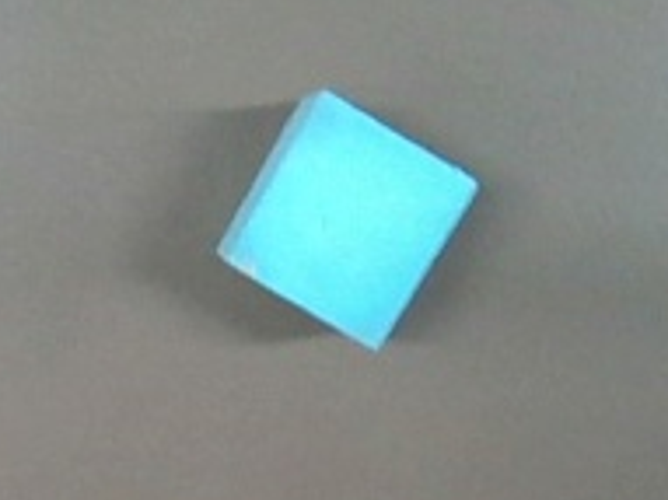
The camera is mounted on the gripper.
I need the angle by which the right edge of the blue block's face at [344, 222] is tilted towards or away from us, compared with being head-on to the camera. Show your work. Normal (right, down, forward): x=0.13, y=0.04, z=-0.99
Result: away by 8 degrees
